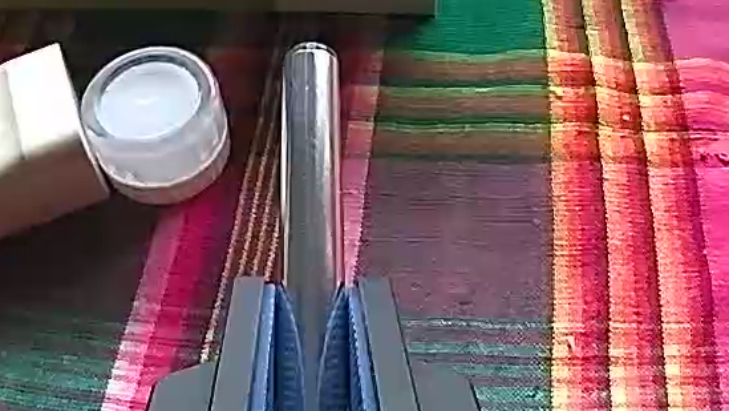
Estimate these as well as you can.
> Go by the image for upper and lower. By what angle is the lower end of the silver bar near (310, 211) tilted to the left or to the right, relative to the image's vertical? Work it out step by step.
Ends: lower (312, 379); upper (308, 43)
Result: Right by 1°.
